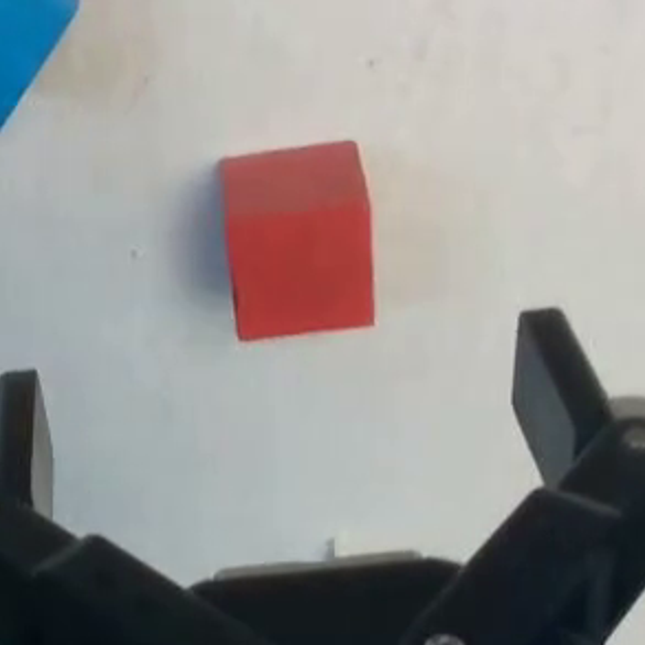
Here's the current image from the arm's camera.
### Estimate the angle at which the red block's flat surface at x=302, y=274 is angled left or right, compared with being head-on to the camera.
right by 2 degrees

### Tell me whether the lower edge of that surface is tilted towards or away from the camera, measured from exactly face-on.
away from the camera

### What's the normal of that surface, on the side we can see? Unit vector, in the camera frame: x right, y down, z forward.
[0.05, 0.48, -0.87]

